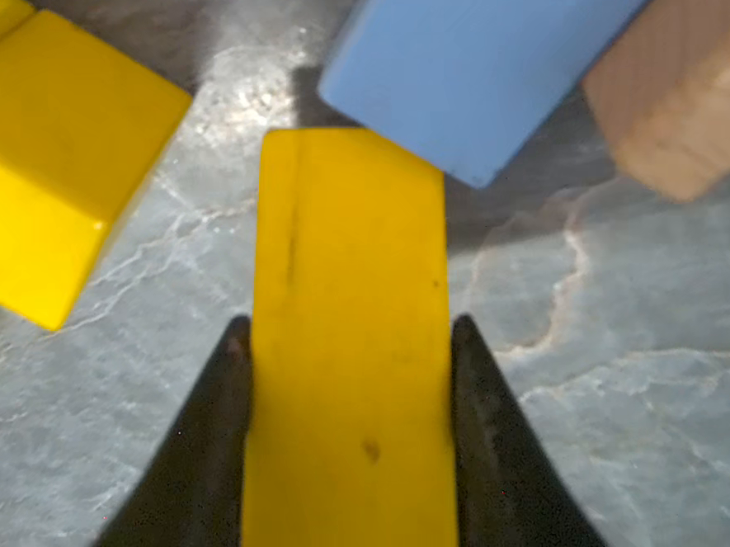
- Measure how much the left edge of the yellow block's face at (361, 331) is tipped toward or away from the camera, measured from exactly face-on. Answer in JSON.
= {"direction": "toward", "degrees": 1}
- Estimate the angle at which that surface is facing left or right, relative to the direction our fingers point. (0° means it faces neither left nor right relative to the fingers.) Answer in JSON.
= {"direction": "left", "degrees": 1}
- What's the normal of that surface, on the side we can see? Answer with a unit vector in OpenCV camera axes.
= [0.03, 0.06, -1.00]
